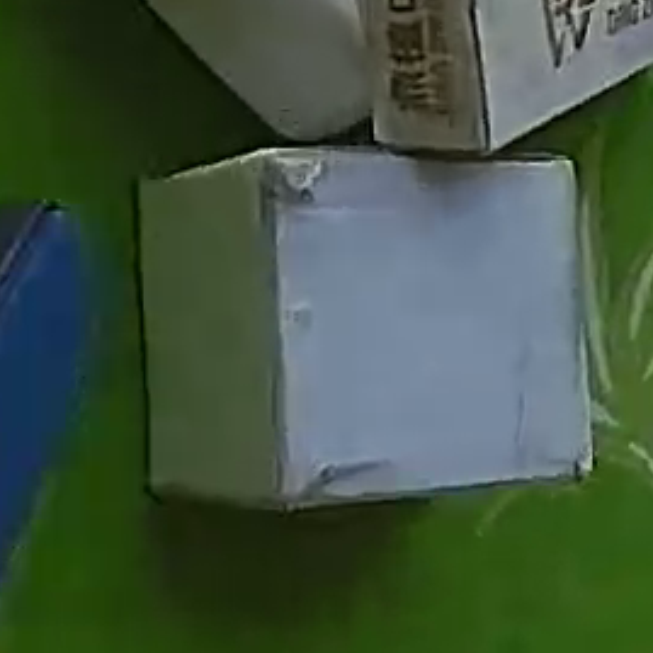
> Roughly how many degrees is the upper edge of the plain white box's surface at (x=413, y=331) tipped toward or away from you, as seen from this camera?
3° away.
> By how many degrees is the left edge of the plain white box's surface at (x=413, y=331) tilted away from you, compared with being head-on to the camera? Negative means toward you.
-34
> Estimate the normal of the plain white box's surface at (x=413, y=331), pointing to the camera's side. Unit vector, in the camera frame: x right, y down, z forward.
[0.52, -0.04, -0.85]
